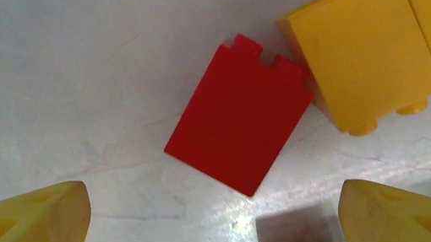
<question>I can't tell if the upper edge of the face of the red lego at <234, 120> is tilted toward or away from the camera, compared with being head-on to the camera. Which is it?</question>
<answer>toward</answer>
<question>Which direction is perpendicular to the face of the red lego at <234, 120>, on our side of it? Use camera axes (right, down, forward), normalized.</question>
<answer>[-0.07, 0.26, -0.96]</answer>
